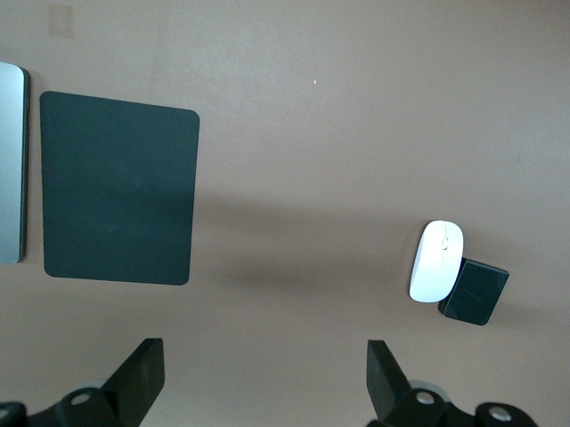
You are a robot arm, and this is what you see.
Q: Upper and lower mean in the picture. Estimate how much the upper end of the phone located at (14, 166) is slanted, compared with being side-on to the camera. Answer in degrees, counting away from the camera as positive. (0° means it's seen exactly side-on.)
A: -10
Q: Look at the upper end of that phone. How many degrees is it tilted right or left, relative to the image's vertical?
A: Right by 2 degrees
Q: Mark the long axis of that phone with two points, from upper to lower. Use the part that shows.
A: (17, 65) and (10, 262)
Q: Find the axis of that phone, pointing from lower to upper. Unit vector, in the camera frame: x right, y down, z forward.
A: (0.20, -0.96, -0.20)
